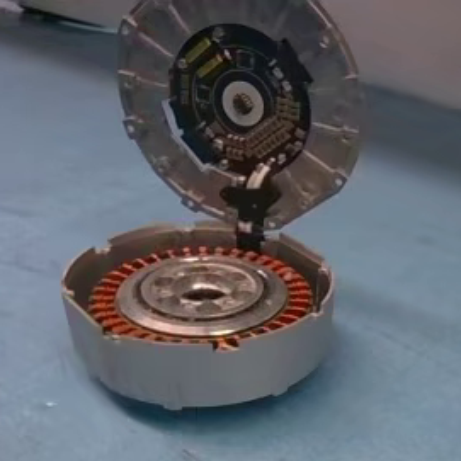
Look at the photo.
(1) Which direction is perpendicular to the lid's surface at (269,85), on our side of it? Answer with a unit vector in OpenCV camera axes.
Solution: [-0.30, 0.41, -0.86]
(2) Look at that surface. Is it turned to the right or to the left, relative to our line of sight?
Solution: Left.
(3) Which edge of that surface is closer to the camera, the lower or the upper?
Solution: Upper.
